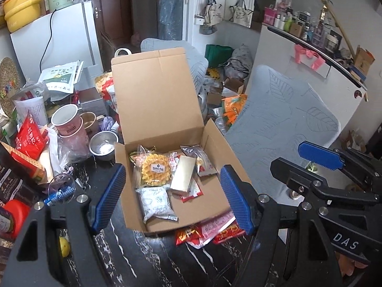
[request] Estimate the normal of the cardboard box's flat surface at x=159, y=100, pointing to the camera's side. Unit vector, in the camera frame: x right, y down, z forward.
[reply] (0.31, 0.05, -0.95)
